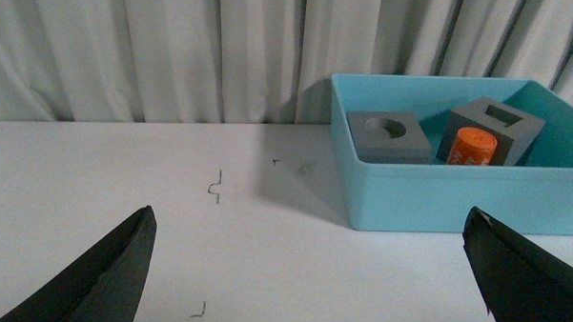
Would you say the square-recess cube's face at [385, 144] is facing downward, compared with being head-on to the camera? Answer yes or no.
no
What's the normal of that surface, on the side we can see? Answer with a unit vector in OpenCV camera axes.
(0.02, -0.78, -0.63)
